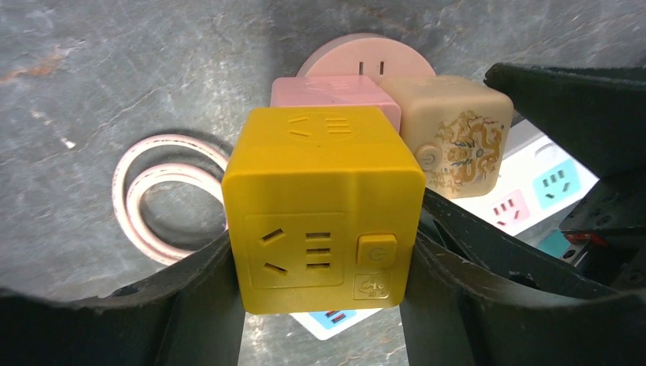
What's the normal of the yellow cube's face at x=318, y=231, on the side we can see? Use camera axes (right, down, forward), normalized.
(0.06, 0.45, -0.89)
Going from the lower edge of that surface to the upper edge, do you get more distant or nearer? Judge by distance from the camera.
nearer
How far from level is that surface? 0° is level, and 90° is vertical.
3°
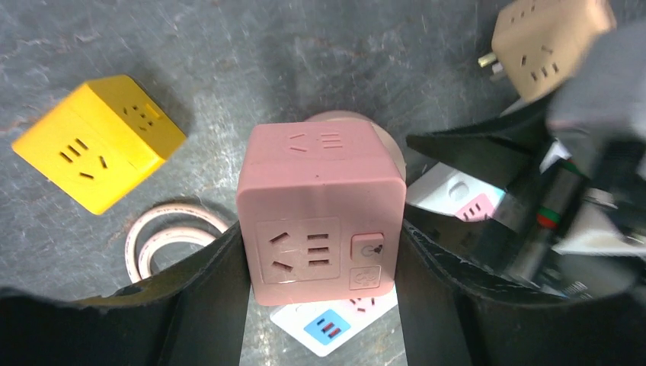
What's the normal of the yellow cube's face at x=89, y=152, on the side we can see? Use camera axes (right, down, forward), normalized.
(0.14, 0.36, -0.92)
